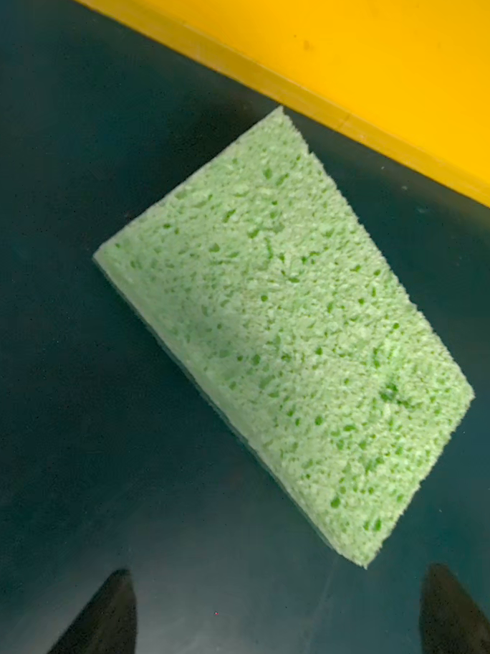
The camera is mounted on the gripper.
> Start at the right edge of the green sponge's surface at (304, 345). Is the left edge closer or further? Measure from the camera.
Closer
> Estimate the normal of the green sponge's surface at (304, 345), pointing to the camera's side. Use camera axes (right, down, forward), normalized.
x=0.39, y=-0.08, z=-0.92
